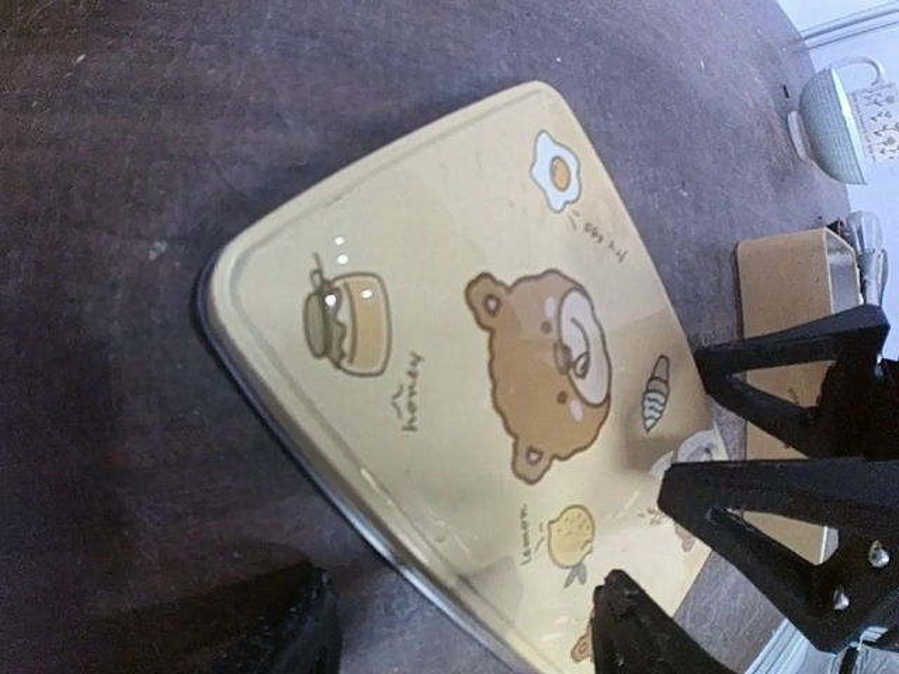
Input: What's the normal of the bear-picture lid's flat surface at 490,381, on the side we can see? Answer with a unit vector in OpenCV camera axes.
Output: [0.55, -0.06, -0.83]
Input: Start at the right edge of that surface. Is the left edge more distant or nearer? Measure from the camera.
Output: Nearer
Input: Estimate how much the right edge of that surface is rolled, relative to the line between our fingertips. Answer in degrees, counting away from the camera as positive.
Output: 36
